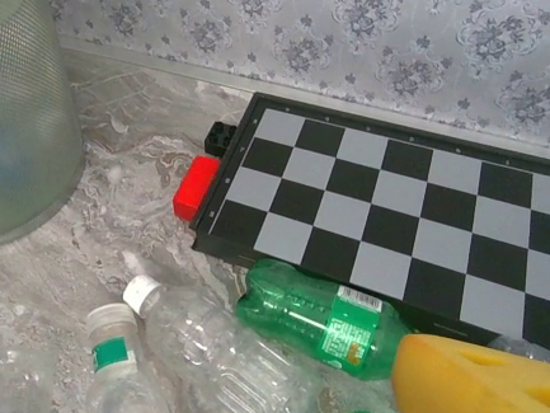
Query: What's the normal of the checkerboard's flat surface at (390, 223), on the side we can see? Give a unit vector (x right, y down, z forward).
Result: x=0.07, y=-0.55, z=-0.83
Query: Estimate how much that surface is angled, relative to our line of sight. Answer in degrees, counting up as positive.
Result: 33
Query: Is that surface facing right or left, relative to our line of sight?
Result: right
